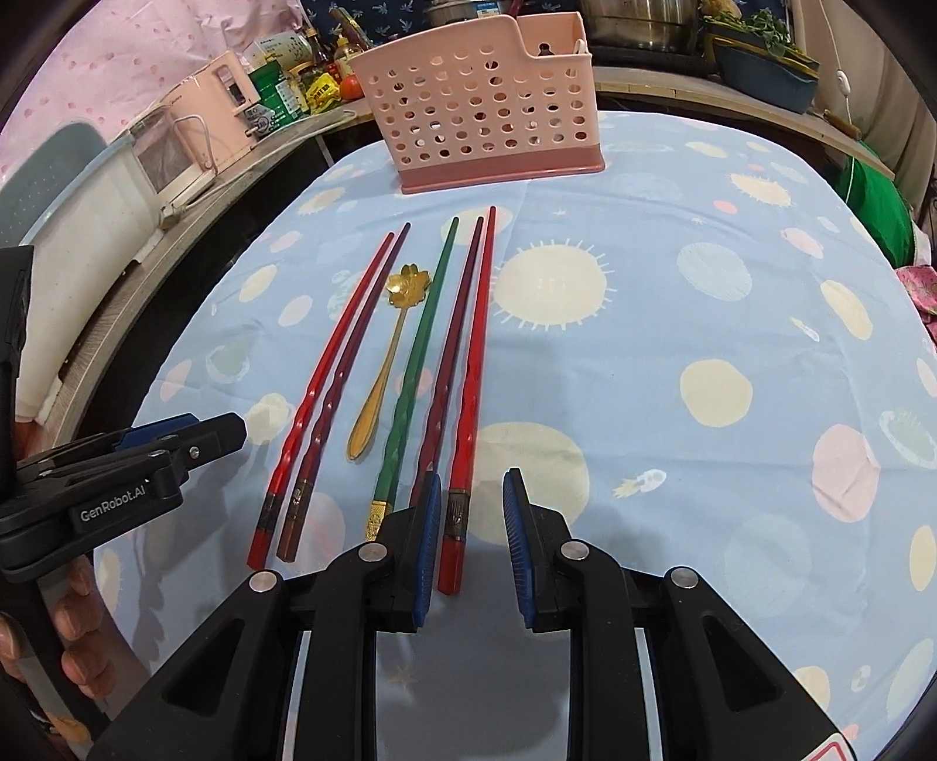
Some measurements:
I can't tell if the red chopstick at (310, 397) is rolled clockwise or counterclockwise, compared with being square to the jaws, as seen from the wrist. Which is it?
Clockwise.
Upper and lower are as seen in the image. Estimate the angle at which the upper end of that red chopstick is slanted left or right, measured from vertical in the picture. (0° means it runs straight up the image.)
Right by 22 degrees.
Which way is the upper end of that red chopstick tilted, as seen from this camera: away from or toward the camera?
Away.
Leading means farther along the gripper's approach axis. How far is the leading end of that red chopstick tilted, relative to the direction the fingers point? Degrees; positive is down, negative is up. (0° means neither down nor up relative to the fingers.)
-45
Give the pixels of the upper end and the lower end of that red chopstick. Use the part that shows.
(392, 232) and (253, 570)
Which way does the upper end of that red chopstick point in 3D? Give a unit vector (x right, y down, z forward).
(0.18, -0.84, 0.52)
